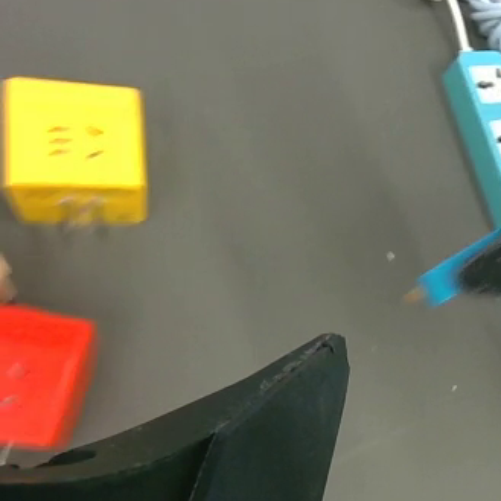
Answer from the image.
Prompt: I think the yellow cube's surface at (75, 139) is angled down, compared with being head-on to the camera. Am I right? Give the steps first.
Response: Normal (right, down, forward): (0.12, -0.26, -0.96)
Result: no

